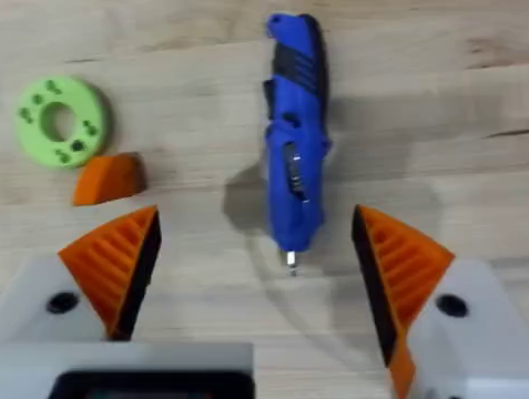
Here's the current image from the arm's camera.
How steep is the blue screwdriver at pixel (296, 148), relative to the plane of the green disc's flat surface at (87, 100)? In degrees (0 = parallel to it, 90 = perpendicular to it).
3 deg

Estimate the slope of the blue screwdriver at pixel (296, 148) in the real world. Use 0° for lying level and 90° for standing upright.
3 deg

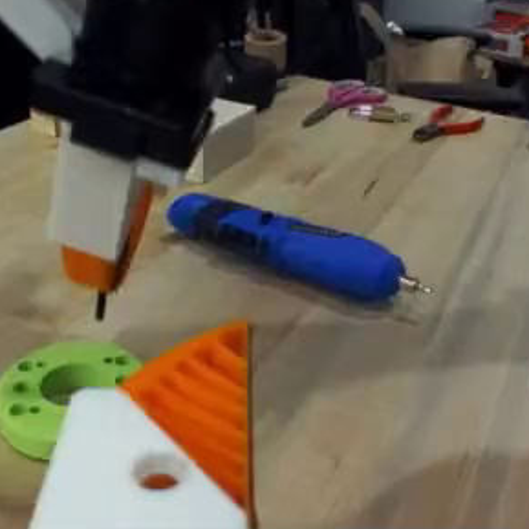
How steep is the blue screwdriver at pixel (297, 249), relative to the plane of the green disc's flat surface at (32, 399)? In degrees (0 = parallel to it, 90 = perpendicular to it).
1 deg

